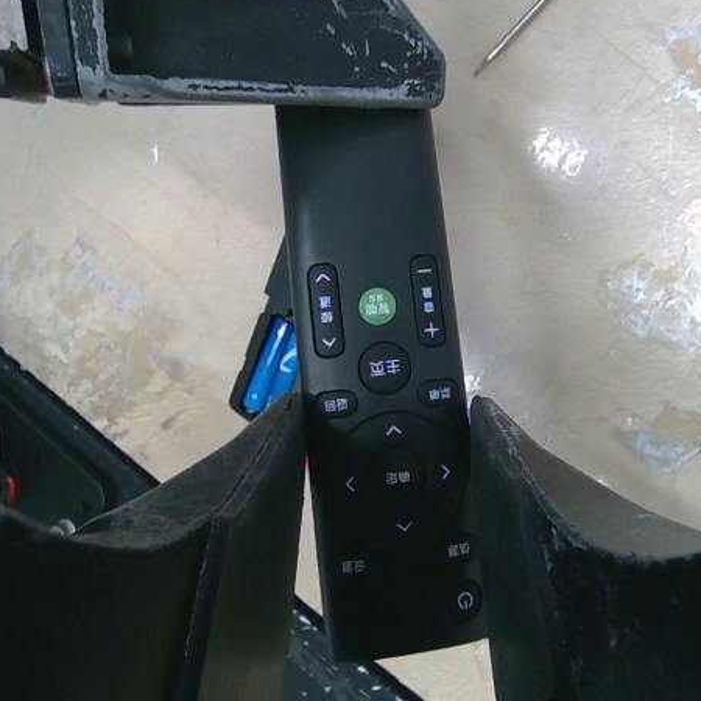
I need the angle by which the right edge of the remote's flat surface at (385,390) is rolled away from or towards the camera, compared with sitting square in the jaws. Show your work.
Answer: Normal (right, down, forward): (0.03, -0.05, -1.00)
Line between the fingertips: (1.00, 0.00, -0.07)
Result: away by 6°
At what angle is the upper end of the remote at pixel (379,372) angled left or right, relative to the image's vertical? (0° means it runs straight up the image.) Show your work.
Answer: Ends: upper (350,102); lower (410,655)
Result: left by 6°
